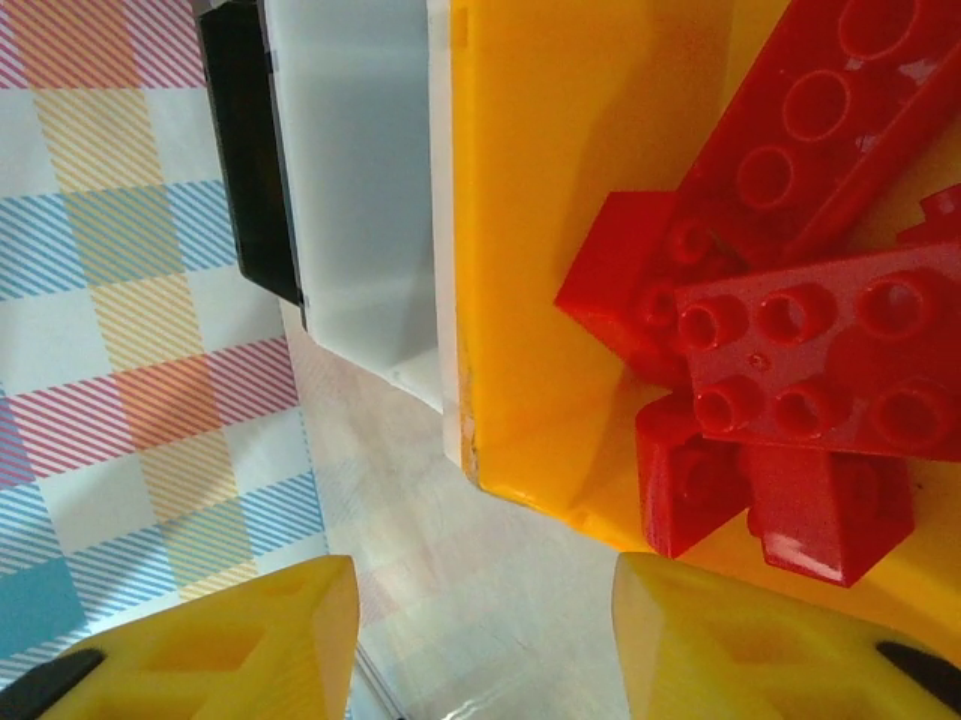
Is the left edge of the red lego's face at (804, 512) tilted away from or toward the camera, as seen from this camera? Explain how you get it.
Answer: Normal (right, down, forward): [-0.84, 0.21, -0.50]
Result: away
